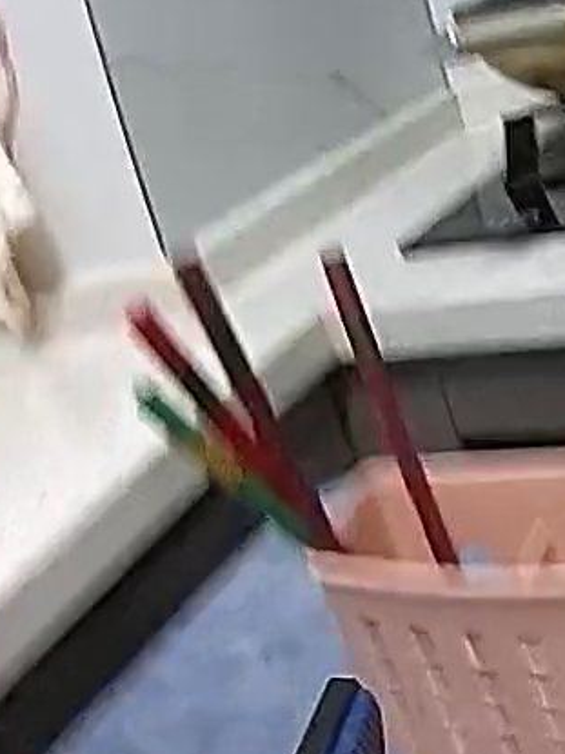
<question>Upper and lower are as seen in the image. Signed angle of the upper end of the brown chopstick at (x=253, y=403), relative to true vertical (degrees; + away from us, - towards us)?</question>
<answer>5</answer>
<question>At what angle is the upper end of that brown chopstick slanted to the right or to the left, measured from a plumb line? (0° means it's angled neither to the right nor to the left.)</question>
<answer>5° to the left</answer>
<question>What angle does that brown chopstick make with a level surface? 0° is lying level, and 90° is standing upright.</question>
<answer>83°</answer>
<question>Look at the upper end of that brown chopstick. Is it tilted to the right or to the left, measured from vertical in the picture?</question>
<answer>to the left</answer>
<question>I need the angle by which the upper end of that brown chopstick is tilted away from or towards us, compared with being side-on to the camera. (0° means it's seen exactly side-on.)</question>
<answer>17° towards us</answer>
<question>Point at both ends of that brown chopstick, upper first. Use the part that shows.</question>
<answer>(x=185, y=255) and (x=324, y=550)</answer>
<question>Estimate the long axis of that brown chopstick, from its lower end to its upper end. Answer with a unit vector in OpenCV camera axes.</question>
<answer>(-0.41, -0.87, -0.27)</answer>
